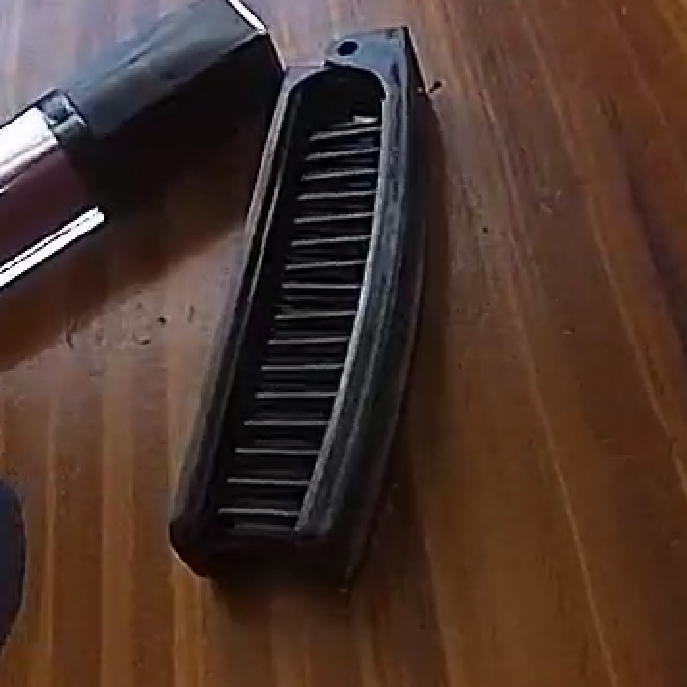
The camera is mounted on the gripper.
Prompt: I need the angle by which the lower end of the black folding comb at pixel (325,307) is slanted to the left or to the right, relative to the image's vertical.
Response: 9 deg left.

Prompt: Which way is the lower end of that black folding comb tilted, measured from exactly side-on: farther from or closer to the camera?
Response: Closer.

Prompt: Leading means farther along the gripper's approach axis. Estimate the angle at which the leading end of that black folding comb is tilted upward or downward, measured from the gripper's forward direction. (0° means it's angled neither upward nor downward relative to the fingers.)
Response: 33 deg up.

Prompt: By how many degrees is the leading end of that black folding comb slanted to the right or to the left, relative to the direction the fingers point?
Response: 7 deg right.

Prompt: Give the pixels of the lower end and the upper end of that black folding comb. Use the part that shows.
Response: (279,592) and (372,21)

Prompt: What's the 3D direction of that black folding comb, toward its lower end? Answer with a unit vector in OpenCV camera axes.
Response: (-0.12, 0.83, -0.55)

